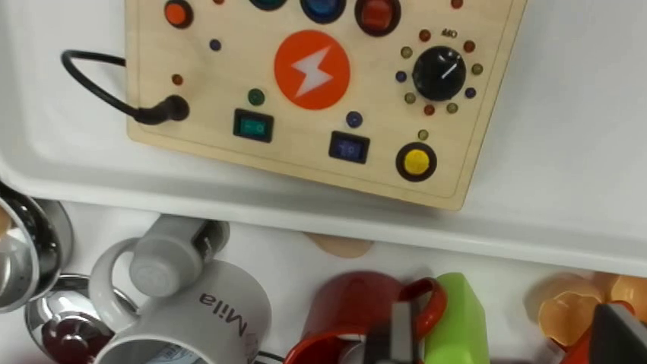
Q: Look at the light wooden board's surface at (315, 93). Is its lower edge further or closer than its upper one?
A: Further.
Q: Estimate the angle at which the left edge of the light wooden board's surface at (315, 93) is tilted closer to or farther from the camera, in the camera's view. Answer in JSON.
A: {"direction": "farther", "degrees": 12}
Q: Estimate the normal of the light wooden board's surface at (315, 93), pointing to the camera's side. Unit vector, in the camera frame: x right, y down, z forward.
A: (-0.19, 0.35, -0.92)
